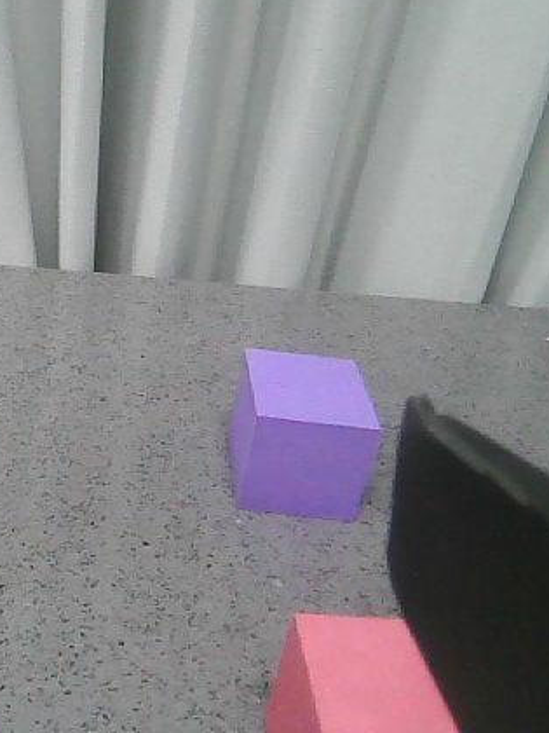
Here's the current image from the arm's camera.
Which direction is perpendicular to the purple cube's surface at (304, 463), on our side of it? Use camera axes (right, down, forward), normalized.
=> (0.08, 0.55, -0.83)
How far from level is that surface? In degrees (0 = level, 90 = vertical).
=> 90°.
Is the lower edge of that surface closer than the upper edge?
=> Nope.
